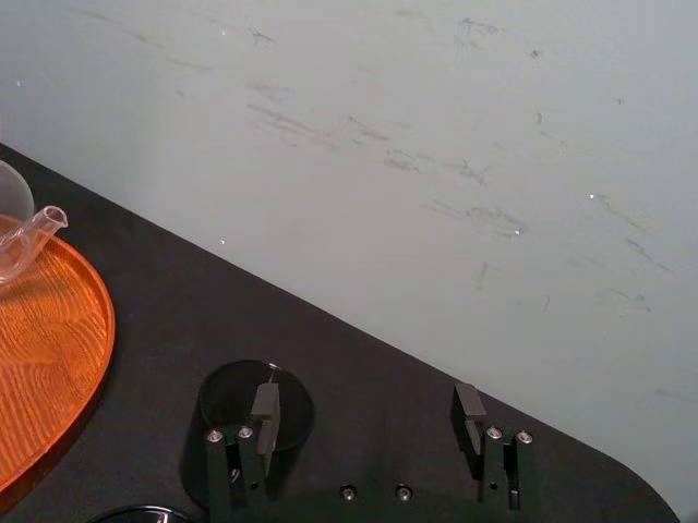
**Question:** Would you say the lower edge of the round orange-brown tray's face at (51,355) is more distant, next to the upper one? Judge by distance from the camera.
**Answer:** no

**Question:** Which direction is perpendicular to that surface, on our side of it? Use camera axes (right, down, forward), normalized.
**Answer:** (0.33, -0.84, -0.43)

